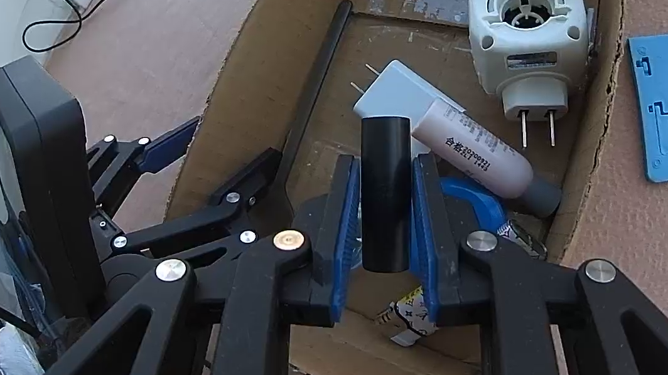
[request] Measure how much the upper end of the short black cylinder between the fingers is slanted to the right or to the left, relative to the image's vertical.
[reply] 0°
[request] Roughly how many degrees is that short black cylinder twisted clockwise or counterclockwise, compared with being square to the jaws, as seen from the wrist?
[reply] 0°
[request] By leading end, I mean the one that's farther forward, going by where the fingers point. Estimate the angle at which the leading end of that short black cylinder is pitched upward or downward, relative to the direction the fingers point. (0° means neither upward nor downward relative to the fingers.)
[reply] upward by 67°
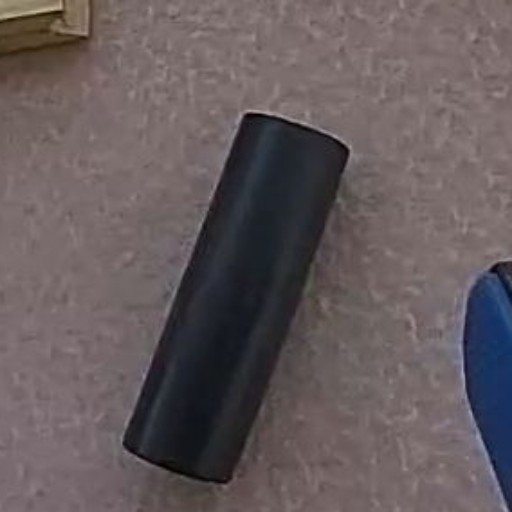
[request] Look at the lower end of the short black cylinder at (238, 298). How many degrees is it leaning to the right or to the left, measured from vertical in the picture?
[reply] to the left by 19°
